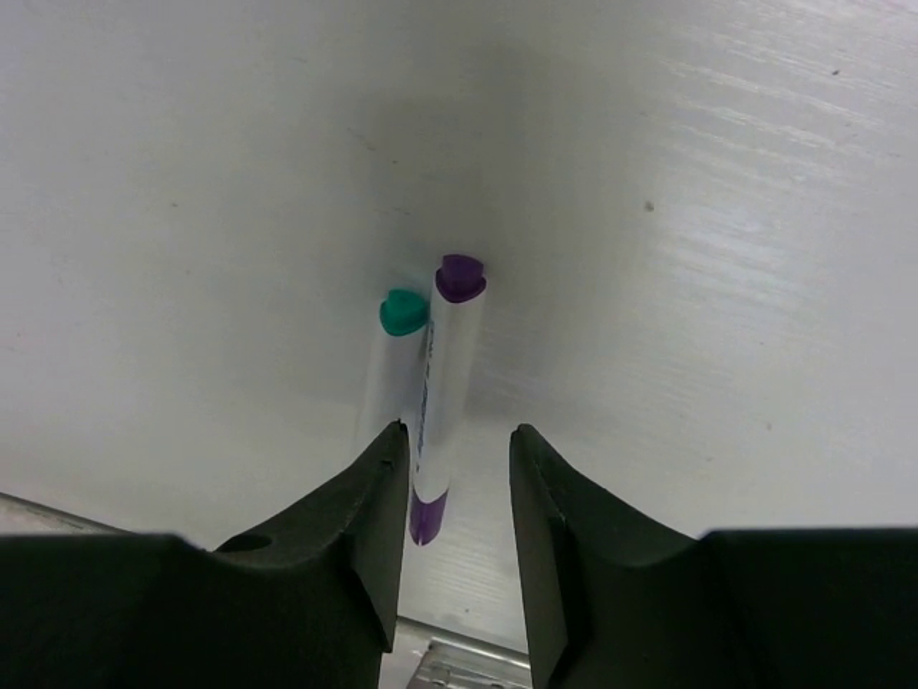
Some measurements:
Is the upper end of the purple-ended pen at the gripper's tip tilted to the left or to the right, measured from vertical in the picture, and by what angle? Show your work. Ends: upper column 464, row 255; lower column 421, row 544
Result: to the right by 9 degrees
